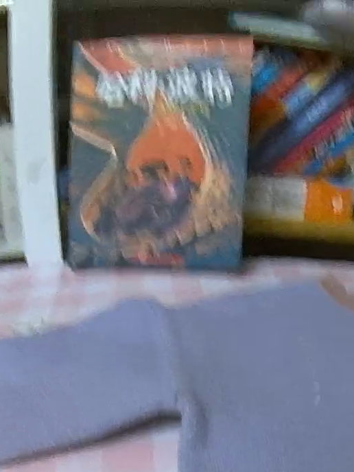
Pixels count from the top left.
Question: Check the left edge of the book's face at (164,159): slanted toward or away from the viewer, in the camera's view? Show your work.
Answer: Normal (right, down, forward): [-0.15, 0.07, -0.99]
Result: Away from the viewer

